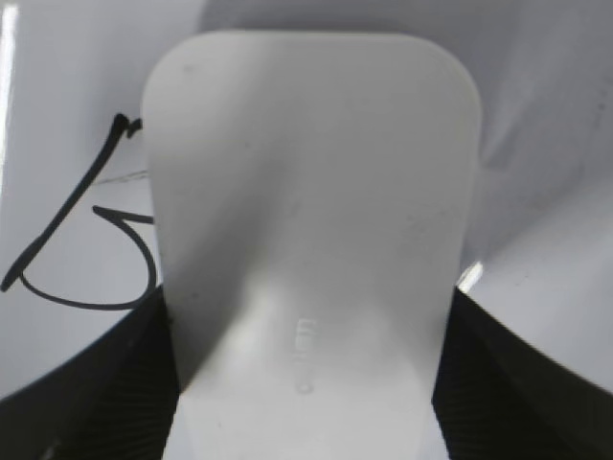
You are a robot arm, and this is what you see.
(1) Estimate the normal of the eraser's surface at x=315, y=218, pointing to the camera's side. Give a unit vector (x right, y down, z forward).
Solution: x=-0.02, y=0.38, z=-0.93
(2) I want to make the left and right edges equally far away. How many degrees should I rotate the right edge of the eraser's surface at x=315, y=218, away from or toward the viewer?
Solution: 0 degrees.
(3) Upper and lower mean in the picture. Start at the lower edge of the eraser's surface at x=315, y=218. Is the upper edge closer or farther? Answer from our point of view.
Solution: Closer.
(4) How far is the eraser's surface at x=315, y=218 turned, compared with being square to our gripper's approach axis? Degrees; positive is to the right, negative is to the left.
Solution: -3
